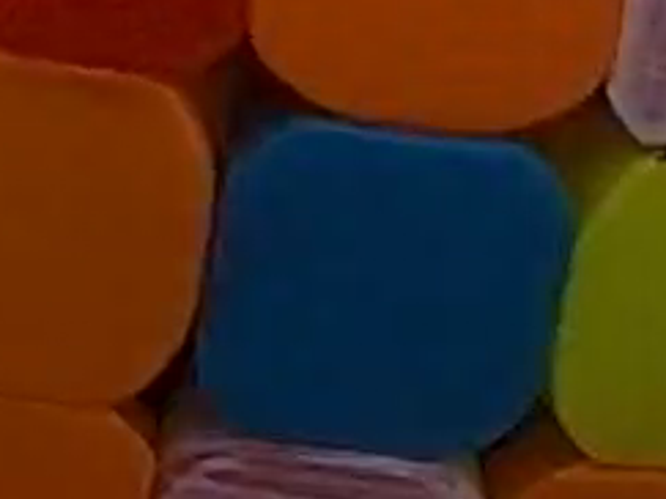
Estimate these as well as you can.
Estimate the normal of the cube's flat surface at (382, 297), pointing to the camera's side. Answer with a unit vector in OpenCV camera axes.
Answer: x=0.02, y=0.32, z=-0.95
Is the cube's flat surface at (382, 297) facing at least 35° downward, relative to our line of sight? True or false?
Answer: false
